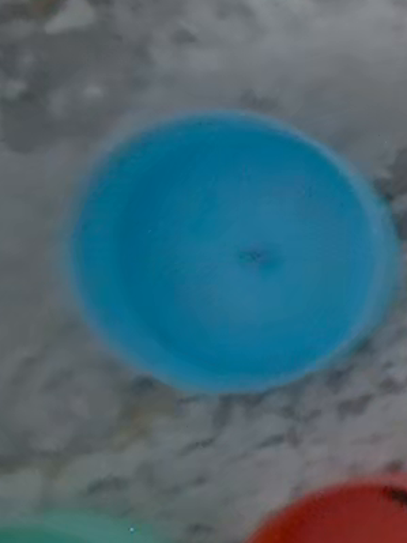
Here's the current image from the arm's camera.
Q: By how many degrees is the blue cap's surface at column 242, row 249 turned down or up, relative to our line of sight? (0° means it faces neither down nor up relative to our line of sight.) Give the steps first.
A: Normal (right, down, forward): (-0.37, 0.04, -0.93)
Result: 1 degree down
